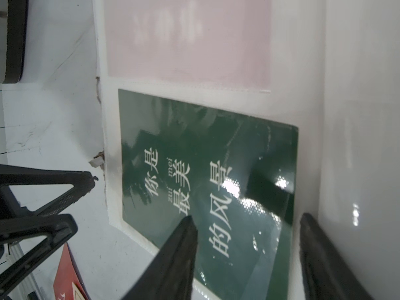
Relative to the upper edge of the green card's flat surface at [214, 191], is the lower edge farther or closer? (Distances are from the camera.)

farther

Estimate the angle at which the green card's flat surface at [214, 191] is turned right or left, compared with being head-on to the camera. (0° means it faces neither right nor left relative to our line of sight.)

45 degrees left

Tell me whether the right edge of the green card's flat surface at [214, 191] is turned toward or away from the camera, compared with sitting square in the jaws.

toward

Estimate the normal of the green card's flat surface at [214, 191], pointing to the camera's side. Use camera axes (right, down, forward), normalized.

x=-0.71, y=0.24, z=-0.66

